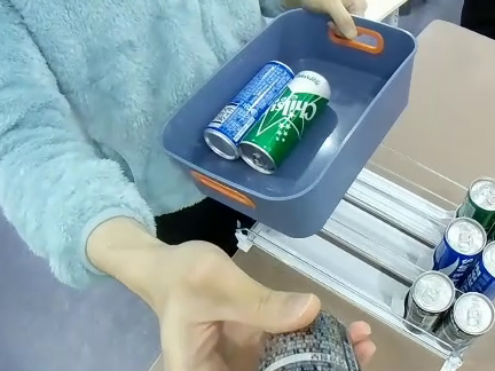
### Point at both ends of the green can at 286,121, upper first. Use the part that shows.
323,77 and 250,166

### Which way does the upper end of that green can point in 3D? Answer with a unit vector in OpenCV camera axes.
x=0.57, y=-0.76, z=0.33

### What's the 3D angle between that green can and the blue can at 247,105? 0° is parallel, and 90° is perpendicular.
1 degree

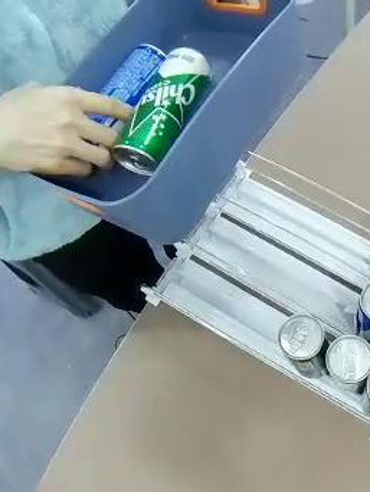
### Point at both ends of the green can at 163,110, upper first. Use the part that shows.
200,53 and 129,169

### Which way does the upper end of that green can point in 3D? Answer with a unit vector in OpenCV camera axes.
x=0.42, y=-0.88, z=0.22

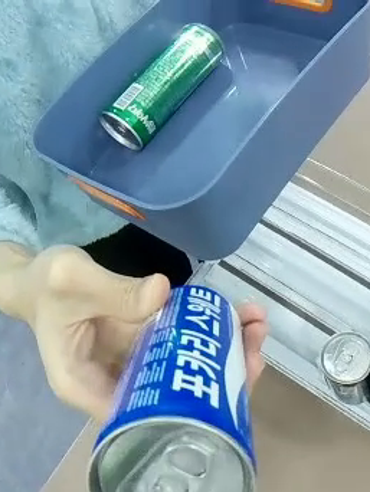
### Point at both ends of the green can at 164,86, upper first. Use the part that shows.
215,33 and 116,140

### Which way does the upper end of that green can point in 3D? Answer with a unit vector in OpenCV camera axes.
x=0.58, y=-0.79, z=0.20

